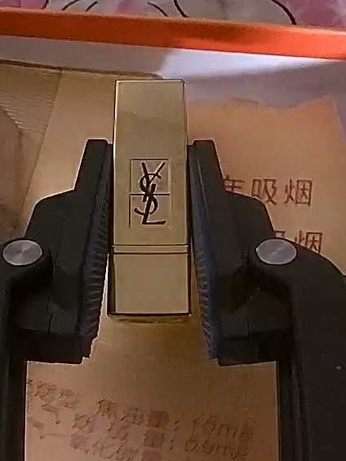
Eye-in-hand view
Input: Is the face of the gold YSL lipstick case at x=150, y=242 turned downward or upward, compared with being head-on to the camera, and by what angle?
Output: 13 degrees up.
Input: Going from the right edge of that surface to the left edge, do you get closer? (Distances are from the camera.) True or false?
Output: False.
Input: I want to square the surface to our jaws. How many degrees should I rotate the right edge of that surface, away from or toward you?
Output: Turn it 10 degrees away from me.
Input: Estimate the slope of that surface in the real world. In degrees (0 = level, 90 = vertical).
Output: 6 degrees.
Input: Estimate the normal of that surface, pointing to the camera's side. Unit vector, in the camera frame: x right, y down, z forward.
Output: (-0.13, -0.25, -0.96)
